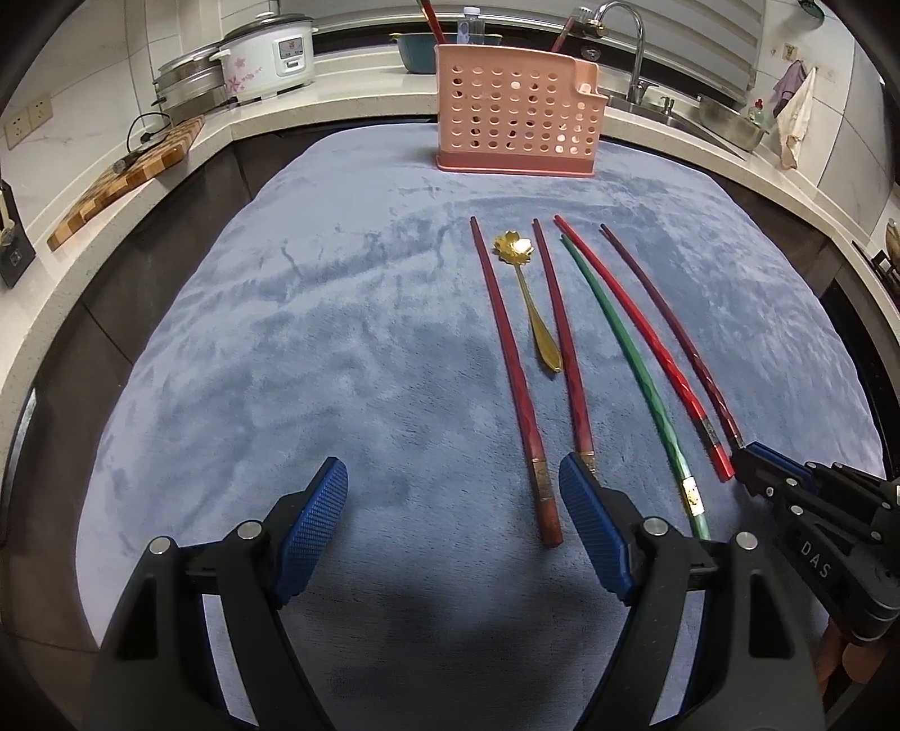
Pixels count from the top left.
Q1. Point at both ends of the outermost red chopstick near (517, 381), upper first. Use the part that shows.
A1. (472, 216) and (553, 547)

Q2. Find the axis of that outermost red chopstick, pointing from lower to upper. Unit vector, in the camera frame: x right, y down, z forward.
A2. x=-0.10, y=-0.80, z=0.59

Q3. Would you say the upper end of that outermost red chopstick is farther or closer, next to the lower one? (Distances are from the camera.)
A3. Farther.

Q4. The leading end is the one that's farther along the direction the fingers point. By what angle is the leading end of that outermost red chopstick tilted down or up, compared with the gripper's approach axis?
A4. Up by 38°.

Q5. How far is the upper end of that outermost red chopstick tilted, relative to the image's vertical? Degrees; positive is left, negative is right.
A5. 14

